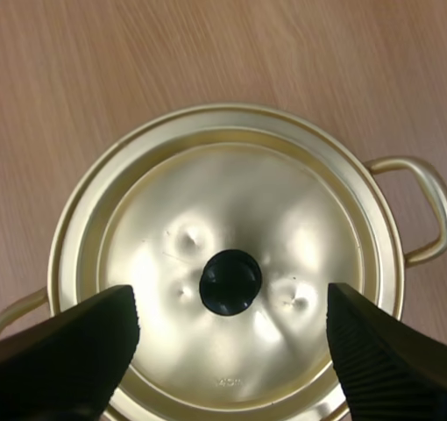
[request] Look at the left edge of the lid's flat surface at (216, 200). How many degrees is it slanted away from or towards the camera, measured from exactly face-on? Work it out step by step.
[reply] Normal (right, down, forward): [-0.14, -0.07, -0.99]
Result: away by 9 deg
